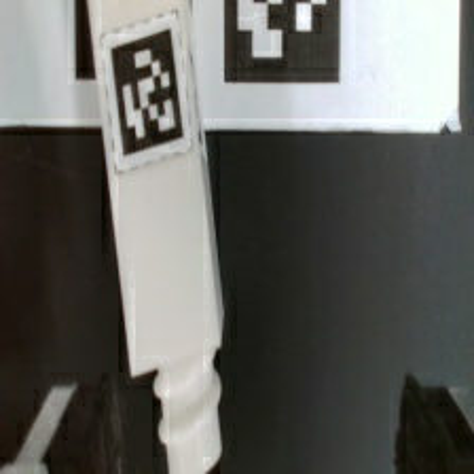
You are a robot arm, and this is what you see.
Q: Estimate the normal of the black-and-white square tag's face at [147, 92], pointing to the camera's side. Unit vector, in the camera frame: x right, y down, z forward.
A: x=0.03, y=0.06, z=-1.00
